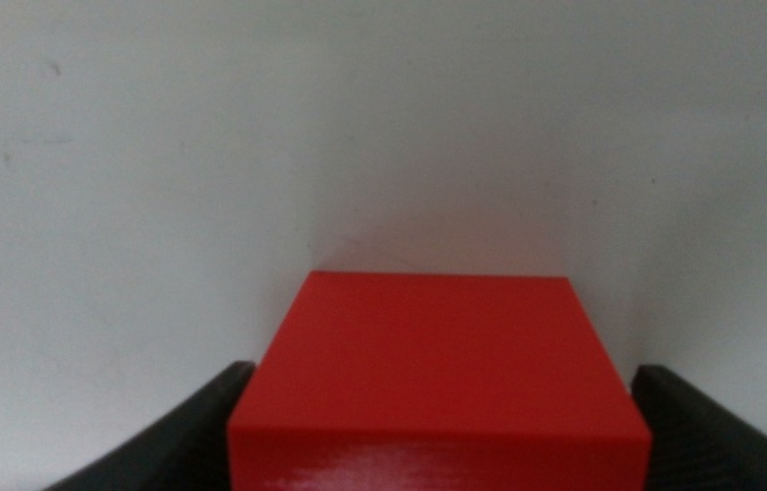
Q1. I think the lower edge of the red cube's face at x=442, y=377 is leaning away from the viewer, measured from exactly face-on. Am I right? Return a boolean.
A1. False

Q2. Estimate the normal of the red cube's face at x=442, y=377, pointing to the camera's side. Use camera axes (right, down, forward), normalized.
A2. x=0.00, y=-0.92, z=-0.40

